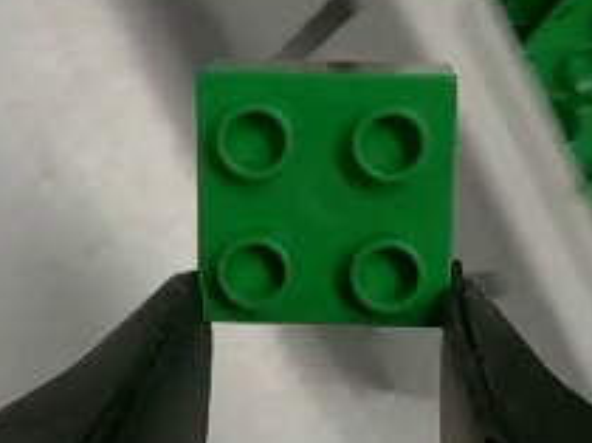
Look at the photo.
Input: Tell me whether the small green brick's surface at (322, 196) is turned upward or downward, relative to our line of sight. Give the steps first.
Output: Normal (right, down, forward): (-0.08, 0.18, -0.98)
Result: Down
